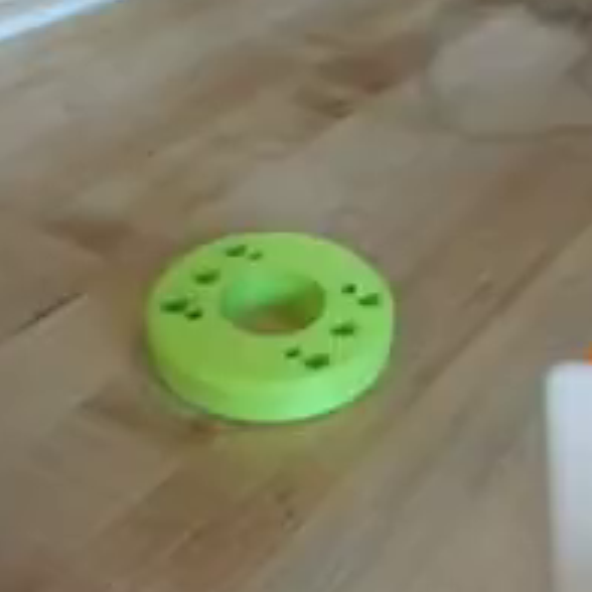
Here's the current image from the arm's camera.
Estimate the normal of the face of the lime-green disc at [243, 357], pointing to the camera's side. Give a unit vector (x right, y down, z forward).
x=-0.03, y=-0.74, z=-0.67

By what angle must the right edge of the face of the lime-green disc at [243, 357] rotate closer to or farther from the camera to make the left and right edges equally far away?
turn it 5 degrees farther from the camera

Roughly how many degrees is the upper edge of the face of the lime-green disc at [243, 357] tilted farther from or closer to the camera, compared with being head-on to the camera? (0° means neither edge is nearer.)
45 degrees farther

